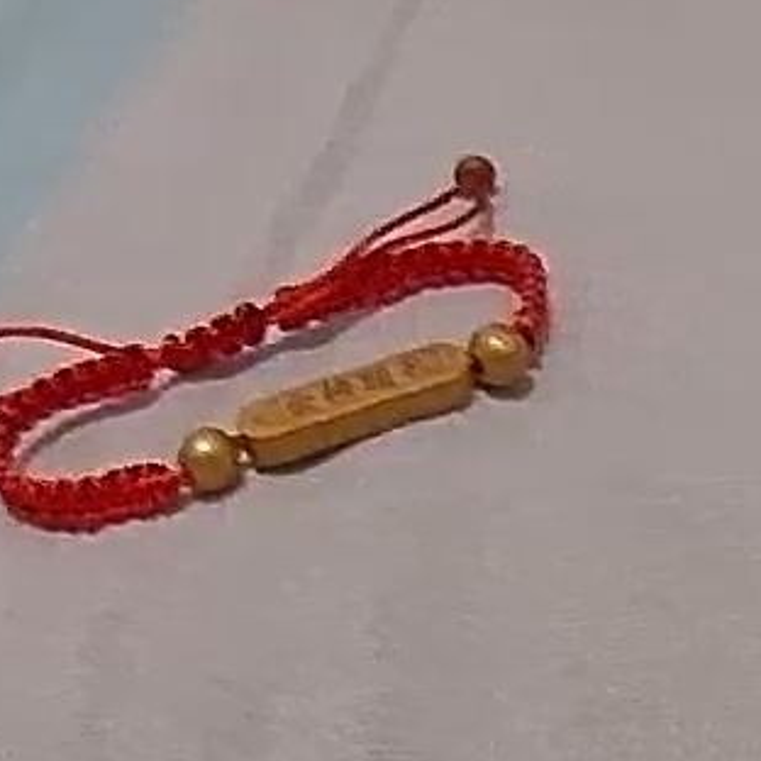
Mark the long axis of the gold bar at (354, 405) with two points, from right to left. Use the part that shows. (472, 366) and (237, 447)
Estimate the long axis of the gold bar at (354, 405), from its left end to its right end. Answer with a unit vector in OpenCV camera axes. x=0.94, y=-0.31, z=0.14
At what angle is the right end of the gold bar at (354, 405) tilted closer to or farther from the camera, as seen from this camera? 7° farther
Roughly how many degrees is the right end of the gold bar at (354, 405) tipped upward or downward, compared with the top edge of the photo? 19° up
